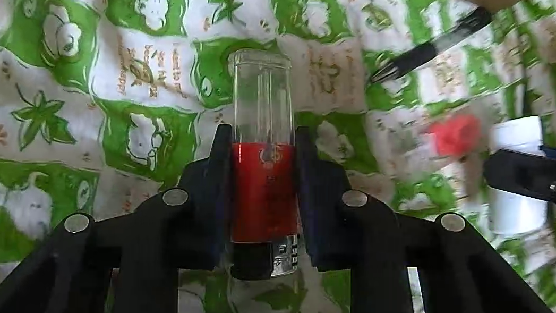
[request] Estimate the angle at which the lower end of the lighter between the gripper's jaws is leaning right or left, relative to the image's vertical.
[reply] 0°
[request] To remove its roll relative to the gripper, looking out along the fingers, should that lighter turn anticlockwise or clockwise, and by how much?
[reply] 0°
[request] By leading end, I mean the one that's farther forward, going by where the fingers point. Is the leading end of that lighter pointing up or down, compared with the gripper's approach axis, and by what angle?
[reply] up by 49°
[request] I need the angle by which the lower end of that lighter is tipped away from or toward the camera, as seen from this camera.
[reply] toward the camera by 6°
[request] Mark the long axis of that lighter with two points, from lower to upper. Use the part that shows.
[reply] (263, 279) and (263, 49)
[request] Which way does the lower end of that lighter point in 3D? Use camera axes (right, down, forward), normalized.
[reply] x=0.01, y=0.99, z=-0.11
